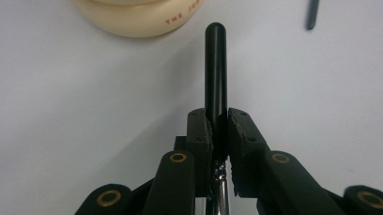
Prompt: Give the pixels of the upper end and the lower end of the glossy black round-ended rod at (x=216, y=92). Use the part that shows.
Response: (x=214, y=22) and (x=218, y=159)

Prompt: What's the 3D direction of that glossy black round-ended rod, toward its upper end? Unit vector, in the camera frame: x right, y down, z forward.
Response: [-0.02, -0.99, 0.11]

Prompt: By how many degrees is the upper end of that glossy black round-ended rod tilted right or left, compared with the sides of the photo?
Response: 2 degrees left

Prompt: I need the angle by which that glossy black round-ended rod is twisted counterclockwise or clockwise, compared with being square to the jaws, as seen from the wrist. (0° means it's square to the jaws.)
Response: 2 degrees counterclockwise

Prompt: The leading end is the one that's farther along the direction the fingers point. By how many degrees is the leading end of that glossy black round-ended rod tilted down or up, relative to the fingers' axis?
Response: 68 degrees up

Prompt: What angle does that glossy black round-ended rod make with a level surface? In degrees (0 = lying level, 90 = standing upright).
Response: 5 degrees

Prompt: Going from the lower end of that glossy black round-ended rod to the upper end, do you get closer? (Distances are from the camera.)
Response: No

